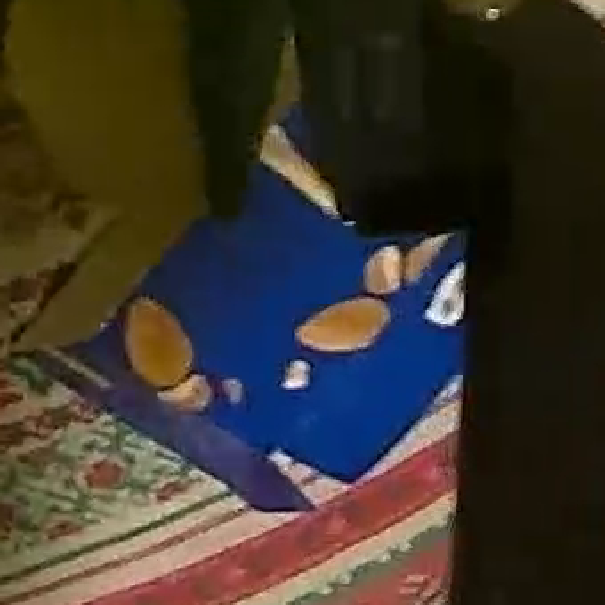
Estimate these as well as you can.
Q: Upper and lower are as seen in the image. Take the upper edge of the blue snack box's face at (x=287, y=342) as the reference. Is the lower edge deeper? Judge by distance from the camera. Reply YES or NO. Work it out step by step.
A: Normal (right, down, forward): [0.49, 0.28, -0.83]
Result: YES
